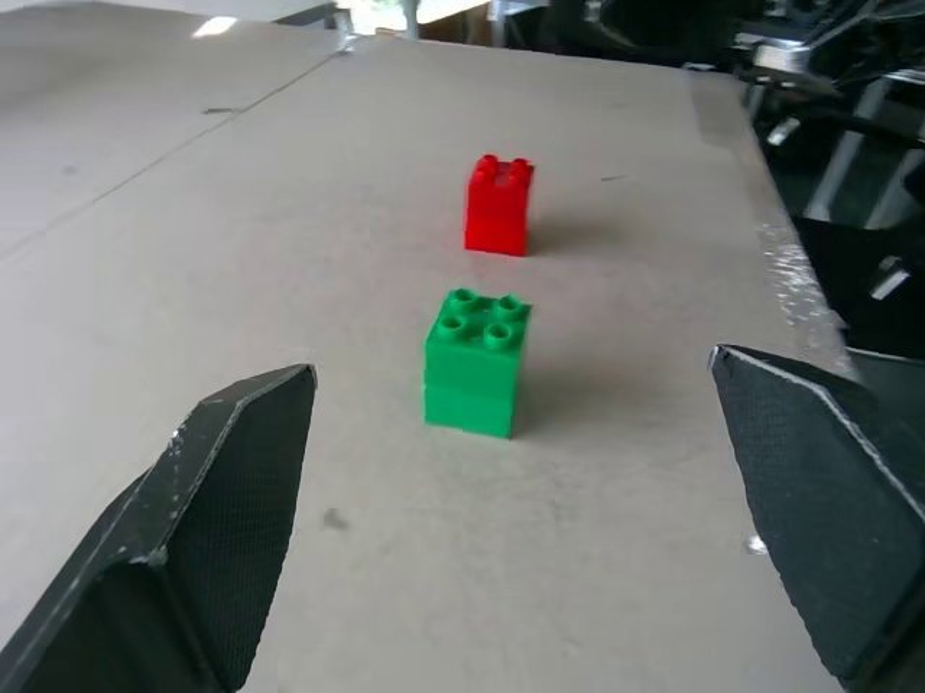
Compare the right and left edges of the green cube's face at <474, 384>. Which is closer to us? right
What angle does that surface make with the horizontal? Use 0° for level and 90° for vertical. 81°
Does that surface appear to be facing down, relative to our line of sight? yes
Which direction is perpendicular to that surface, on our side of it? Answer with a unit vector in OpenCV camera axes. (-0.21, 0.50, -0.84)
